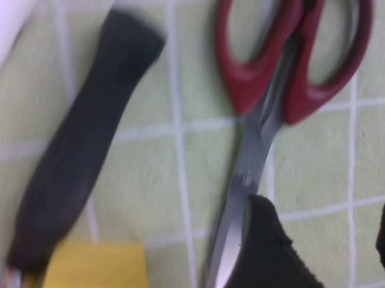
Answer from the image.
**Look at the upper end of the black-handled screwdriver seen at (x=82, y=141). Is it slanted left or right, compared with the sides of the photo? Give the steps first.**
Ends: upper (x=141, y=20); lower (x=17, y=272)
Result: right

